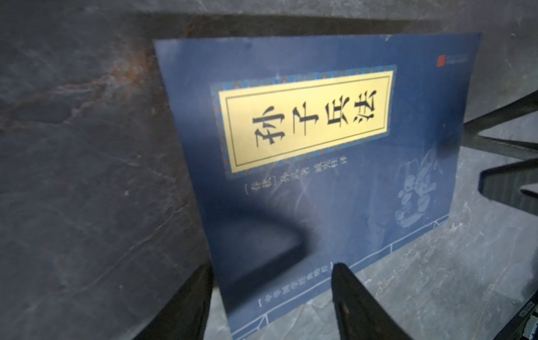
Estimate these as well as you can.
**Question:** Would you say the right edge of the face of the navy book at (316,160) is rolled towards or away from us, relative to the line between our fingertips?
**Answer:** away from us

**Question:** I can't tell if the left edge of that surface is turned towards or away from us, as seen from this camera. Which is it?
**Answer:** towards us

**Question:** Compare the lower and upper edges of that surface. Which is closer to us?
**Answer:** the upper edge

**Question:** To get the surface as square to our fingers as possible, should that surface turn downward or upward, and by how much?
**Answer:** turn it downward by 11°

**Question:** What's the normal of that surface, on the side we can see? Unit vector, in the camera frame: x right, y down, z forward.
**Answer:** [0.39, 0.26, -0.89]

